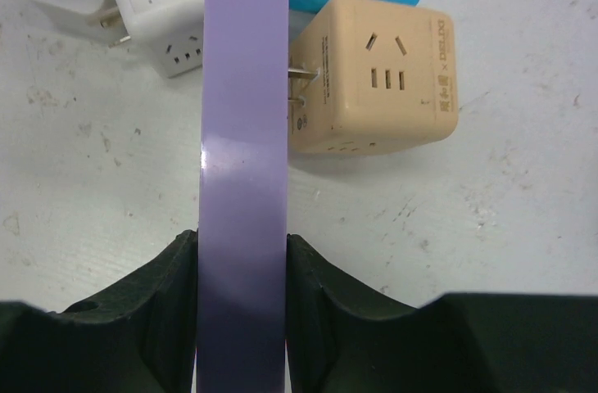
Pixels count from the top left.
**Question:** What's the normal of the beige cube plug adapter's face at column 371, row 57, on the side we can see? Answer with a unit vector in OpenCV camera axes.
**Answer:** (0.20, 0.00, -0.98)

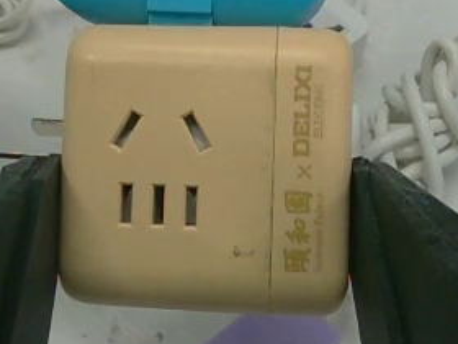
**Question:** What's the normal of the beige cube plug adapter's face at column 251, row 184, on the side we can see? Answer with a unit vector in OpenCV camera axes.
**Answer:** (-0.07, 0.04, -1.00)

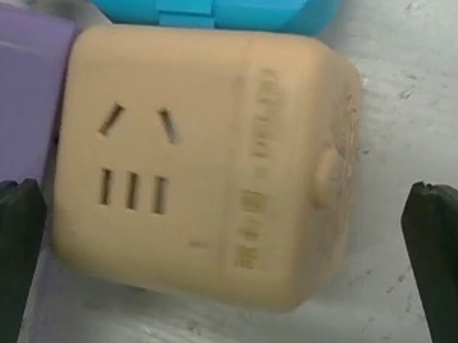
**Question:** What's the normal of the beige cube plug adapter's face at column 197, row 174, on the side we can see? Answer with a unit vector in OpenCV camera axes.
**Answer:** (-0.22, 0.06, -0.97)

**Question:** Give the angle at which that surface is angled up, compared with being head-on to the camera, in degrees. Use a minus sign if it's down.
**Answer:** -4

